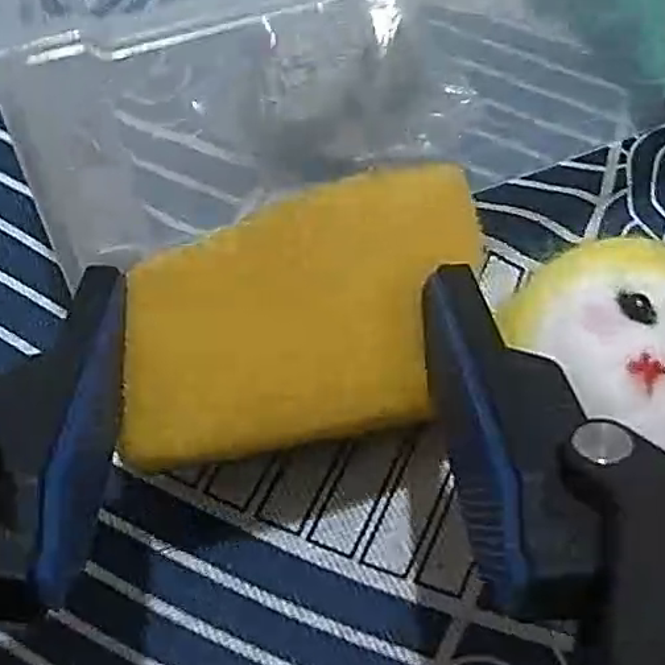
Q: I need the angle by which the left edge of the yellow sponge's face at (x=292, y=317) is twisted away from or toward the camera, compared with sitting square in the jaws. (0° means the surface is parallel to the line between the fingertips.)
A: 1° away
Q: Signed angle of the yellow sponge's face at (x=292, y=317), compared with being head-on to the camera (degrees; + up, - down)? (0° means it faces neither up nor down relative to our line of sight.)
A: 7
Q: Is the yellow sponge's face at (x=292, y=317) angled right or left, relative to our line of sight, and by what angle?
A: 1° right
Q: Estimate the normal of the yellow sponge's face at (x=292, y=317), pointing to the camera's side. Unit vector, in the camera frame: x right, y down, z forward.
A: [0.06, -0.11, -0.99]
